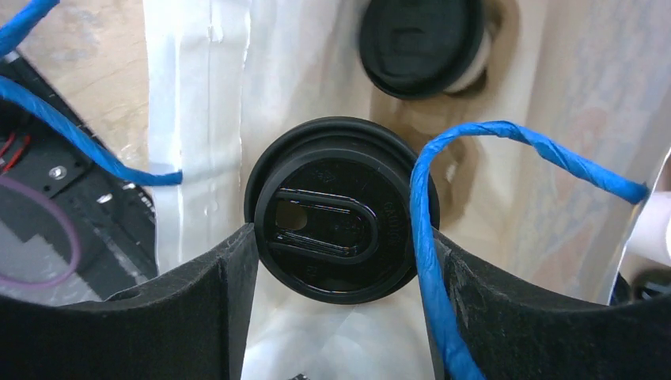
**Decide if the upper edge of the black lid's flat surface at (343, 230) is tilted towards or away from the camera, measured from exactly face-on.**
towards

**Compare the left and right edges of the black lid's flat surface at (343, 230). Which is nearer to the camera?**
right

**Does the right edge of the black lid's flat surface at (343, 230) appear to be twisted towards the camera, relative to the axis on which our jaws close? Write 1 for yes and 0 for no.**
1

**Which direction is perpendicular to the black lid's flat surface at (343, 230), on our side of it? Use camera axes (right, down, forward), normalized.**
x=-0.17, y=0.26, z=-0.95

